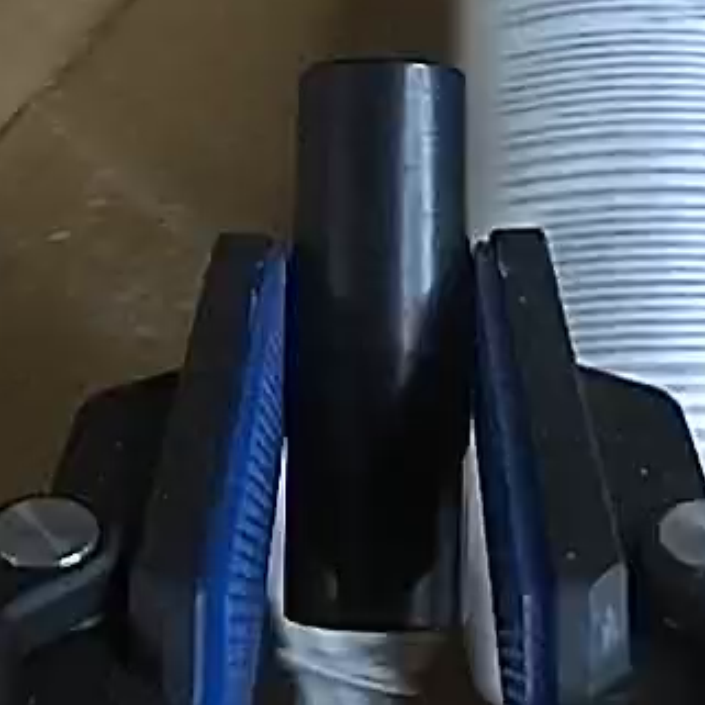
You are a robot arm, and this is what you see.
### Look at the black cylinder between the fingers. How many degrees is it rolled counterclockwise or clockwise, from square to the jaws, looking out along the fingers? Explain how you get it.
Ends: upper (385, 60); lower (369, 629)
Axis, lower to upper (right, down, forward): (0.03, -1.00, -0.05)
Fingers: (0.01, -0.54, 0.84)
Result: 2° clockwise

